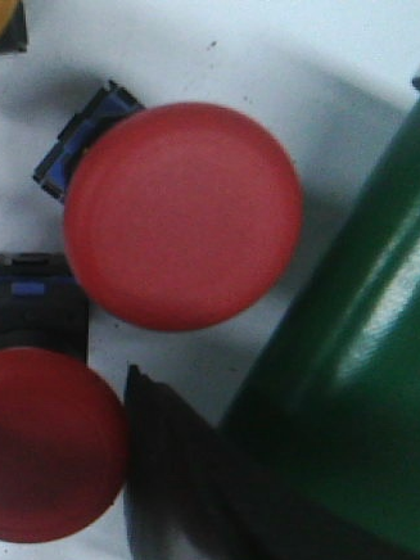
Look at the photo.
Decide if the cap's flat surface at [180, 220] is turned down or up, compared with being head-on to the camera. down
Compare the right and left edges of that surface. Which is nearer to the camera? the left edge
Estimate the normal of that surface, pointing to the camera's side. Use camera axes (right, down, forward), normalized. x=0.26, y=0.30, z=-0.92
